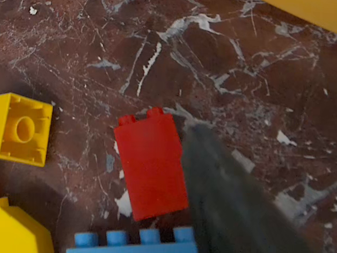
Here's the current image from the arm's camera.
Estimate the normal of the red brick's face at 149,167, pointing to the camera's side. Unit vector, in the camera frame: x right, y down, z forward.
x=0.03, y=-0.15, z=-0.99

